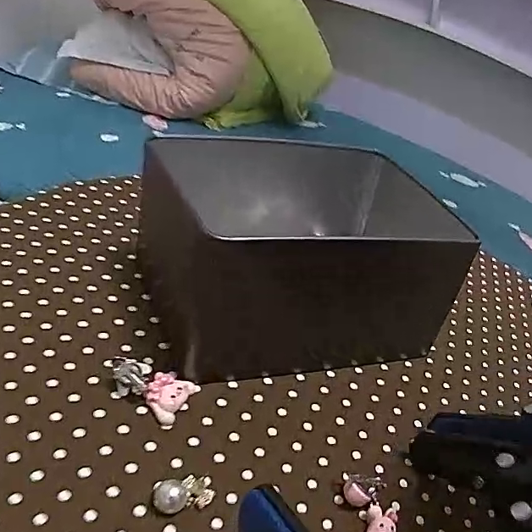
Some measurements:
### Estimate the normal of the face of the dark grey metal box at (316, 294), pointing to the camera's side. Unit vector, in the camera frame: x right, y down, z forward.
[0.39, 0.58, -0.72]

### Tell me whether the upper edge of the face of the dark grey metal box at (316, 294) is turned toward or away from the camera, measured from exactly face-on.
toward

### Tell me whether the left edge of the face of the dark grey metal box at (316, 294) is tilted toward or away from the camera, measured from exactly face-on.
toward

